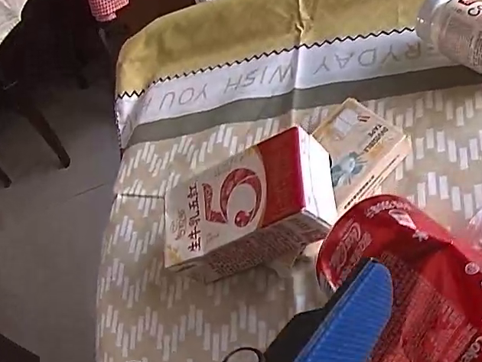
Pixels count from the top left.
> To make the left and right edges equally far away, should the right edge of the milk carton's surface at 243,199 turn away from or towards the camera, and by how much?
turn it away from the camera by 44 degrees
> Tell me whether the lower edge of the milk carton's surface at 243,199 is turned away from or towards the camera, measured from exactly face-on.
towards
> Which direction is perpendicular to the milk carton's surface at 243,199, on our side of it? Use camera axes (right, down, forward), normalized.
(-0.65, -0.38, -0.65)
